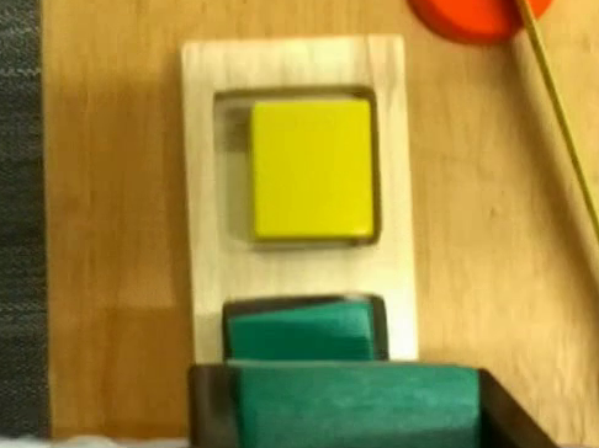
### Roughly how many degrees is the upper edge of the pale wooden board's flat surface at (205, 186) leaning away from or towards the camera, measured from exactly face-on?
Away by 6 degrees

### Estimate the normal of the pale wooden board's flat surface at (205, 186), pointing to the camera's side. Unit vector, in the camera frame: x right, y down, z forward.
[0.13, -0.06, -0.99]

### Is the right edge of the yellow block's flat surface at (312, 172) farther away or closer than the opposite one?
Farther away

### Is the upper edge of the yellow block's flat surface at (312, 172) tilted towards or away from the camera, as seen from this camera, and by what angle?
Away by 9 degrees

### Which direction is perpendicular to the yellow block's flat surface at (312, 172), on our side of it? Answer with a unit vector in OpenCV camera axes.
[0.14, -0.10, -0.98]

